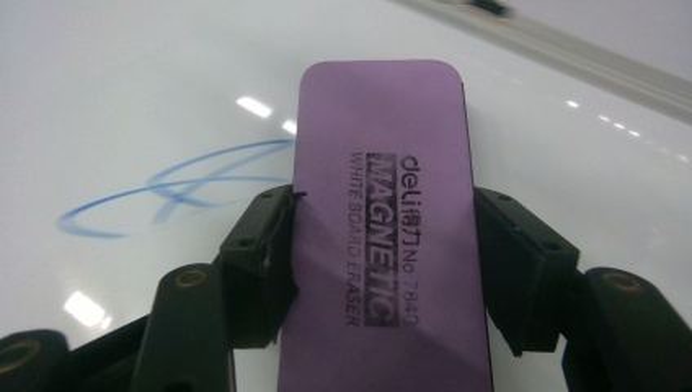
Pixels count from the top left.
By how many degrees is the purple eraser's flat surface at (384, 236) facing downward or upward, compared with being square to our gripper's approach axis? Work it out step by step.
Normal (right, down, forward): [-0.06, -0.26, -0.96]
Fingers: [-0.01, -0.29, 0.96]
Result: 32 degrees upward
